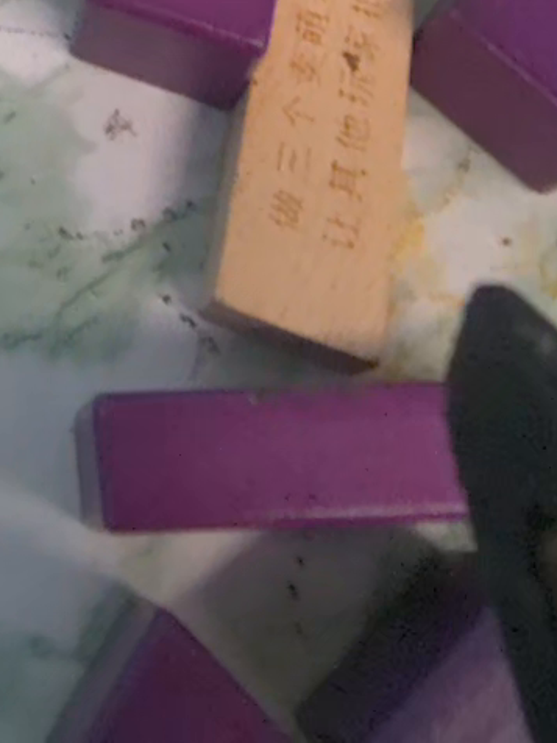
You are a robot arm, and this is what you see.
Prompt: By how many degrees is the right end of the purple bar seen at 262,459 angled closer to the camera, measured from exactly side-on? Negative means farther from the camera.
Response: -15

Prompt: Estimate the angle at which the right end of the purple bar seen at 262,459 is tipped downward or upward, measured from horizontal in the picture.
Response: Upward by 1°.

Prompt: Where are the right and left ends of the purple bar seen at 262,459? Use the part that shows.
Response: 461,455 and 78,462

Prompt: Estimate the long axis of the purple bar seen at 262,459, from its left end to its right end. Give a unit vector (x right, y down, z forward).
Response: (0.96, -0.09, 0.27)

